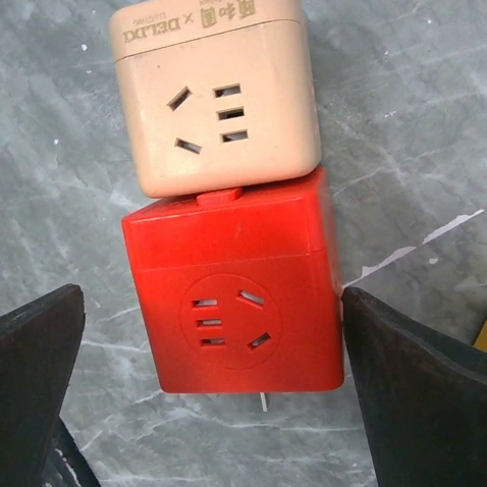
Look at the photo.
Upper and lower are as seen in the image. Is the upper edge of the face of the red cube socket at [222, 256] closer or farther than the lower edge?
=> closer
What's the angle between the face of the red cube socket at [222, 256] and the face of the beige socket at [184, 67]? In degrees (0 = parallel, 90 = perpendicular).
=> 4°
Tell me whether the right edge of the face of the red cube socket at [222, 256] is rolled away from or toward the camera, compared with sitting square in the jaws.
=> toward
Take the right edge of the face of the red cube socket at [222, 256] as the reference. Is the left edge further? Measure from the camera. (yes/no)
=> yes
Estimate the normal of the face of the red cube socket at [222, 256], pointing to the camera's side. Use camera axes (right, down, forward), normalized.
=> x=-0.20, y=0.25, z=-0.95
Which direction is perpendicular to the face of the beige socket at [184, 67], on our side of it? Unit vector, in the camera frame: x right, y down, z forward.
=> x=-0.18, y=0.19, z=-0.96
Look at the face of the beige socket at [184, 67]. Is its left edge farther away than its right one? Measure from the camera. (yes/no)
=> yes
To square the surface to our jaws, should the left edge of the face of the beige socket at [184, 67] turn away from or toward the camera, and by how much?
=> turn it toward the camera by 12°
